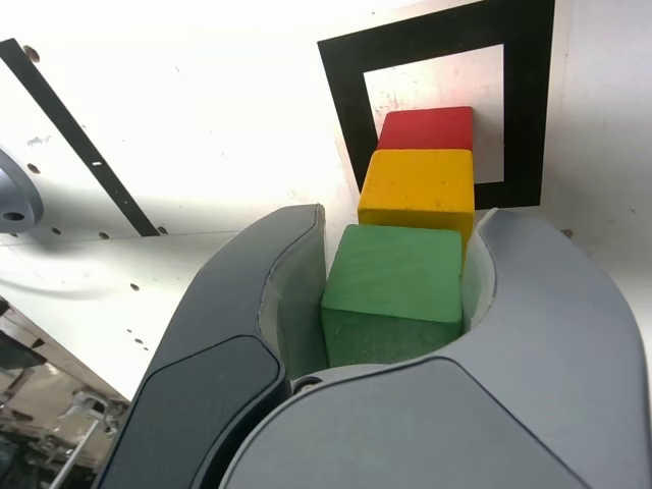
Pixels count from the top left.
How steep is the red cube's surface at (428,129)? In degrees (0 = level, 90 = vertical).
90 degrees
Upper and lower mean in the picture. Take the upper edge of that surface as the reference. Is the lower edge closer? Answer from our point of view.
Yes
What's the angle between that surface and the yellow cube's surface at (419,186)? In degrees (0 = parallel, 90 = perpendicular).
3 degrees
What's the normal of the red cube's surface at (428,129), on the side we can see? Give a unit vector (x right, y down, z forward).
(-0.18, -0.72, -0.67)
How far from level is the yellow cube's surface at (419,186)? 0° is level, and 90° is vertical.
88 degrees
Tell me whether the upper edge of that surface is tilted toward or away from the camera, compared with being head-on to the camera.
Away
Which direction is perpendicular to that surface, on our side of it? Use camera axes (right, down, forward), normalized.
(-0.16, -0.70, -0.70)
